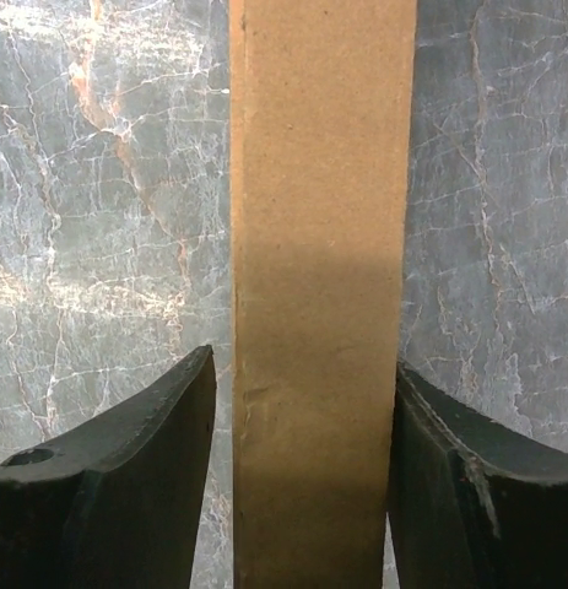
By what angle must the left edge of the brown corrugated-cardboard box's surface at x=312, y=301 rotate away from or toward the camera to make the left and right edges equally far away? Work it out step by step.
Normal (right, down, forward): x=0.05, y=0.20, z=-0.98
Result: turn it 6 degrees away from the camera
